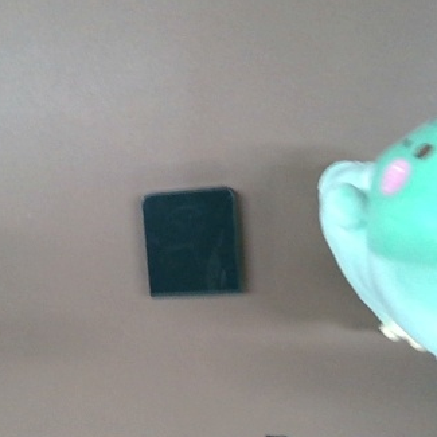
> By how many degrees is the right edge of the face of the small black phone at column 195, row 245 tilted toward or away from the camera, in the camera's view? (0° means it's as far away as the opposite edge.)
8 deg toward
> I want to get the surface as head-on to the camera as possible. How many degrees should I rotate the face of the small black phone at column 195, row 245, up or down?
turn it 8 deg up
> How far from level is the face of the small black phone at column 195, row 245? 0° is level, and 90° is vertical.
2 deg
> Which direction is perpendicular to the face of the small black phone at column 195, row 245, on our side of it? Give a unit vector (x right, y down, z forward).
x=-0.09, y=0.09, z=-0.99
